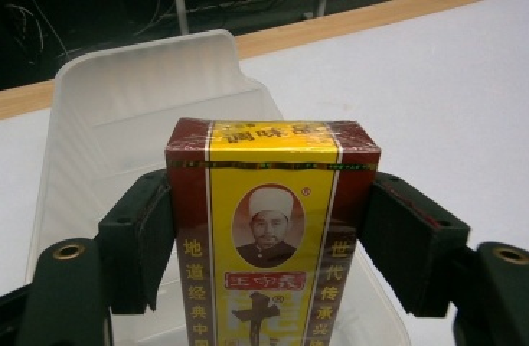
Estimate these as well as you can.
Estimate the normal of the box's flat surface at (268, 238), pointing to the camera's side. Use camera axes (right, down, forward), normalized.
x=0.08, y=0.40, z=-0.91
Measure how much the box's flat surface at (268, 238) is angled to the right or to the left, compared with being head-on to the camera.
6° to the right
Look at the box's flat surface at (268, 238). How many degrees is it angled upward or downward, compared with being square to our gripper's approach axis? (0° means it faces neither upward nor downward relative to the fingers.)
6° downward
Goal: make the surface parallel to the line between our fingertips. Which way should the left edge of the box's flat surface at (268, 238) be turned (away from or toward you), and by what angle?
0°
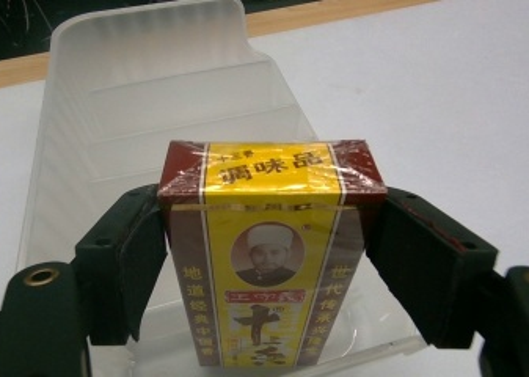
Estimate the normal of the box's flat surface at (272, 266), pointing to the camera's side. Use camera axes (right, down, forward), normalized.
x=0.08, y=0.61, z=-0.79
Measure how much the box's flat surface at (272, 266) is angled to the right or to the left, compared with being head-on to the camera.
8° to the right
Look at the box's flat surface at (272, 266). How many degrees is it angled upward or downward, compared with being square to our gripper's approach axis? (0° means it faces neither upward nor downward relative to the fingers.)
20° downward
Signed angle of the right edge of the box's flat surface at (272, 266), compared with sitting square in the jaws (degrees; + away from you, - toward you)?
0
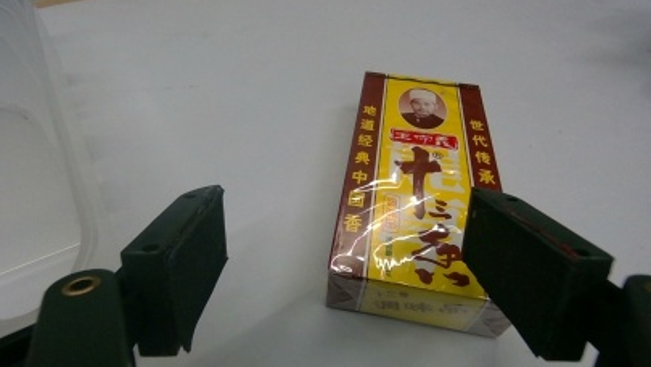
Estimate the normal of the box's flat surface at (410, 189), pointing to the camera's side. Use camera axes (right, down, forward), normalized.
x=0.06, y=-0.67, z=-0.74
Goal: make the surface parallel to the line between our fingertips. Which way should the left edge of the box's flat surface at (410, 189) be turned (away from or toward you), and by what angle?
Turn it 1° away from me
